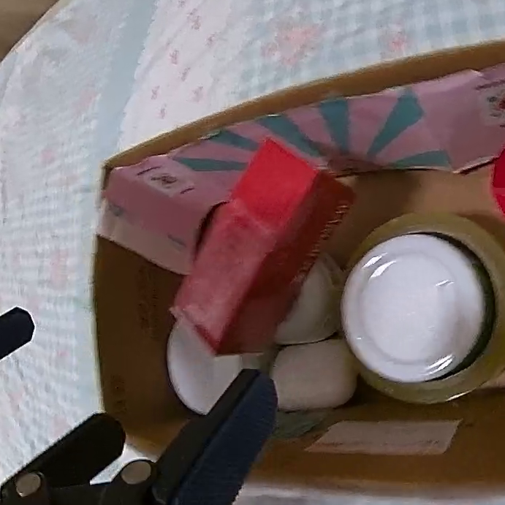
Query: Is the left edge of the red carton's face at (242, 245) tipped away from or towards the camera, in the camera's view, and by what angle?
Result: Away from the camera by 40°
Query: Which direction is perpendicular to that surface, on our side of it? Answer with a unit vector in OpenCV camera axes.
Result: [-0.61, -0.15, -0.78]
